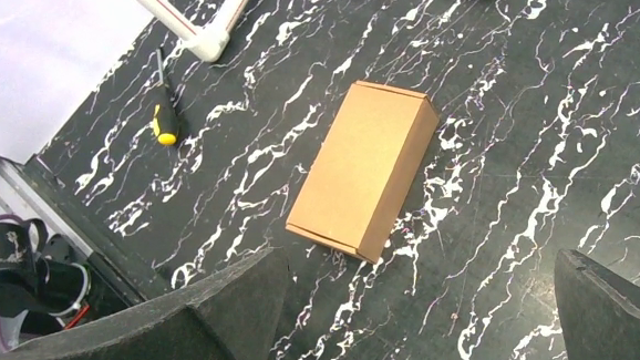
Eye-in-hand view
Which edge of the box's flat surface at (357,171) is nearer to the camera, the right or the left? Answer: Right.
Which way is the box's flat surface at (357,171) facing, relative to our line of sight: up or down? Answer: Up.
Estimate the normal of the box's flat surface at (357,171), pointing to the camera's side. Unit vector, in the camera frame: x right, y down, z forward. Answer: x=-0.47, y=-0.38, z=-0.80
